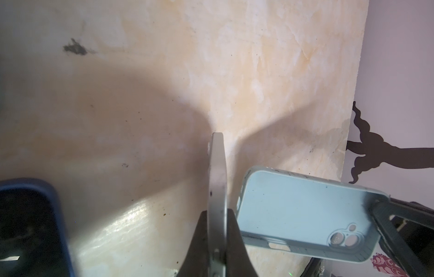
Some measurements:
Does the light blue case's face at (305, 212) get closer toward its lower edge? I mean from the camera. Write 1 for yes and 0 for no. 0
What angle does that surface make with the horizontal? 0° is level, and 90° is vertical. 36°
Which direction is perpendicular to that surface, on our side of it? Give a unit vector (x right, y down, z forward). x=0.05, y=0.28, z=-0.96
